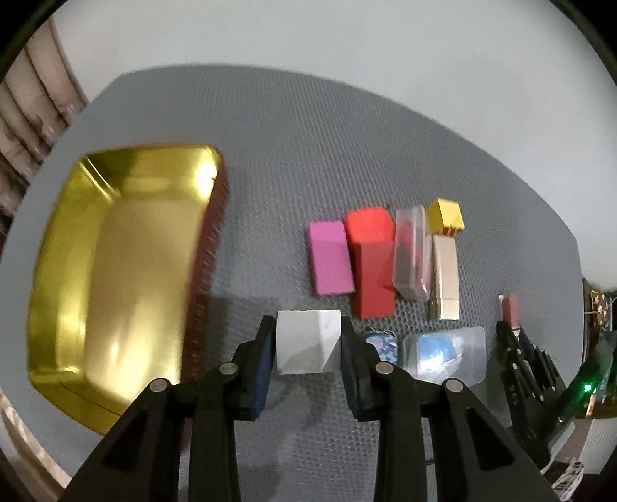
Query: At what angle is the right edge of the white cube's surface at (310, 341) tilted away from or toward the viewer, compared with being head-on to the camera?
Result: 3 degrees away
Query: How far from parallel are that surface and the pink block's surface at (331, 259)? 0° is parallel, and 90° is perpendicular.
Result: 5 degrees
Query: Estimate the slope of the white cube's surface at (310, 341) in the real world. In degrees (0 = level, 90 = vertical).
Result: 5 degrees
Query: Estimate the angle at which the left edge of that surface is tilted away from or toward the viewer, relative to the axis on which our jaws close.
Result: 2 degrees toward
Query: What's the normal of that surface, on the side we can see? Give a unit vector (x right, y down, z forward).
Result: x=0.05, y=-0.31, z=-0.95
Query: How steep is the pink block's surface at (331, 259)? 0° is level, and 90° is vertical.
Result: 4 degrees
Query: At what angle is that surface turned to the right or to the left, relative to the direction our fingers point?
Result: 7 degrees right
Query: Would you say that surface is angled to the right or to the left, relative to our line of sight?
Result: right
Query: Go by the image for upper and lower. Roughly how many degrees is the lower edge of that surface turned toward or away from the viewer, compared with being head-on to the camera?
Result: 15 degrees toward
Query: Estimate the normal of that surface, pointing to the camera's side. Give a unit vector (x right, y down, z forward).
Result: x=0.13, y=-0.29, z=-0.95
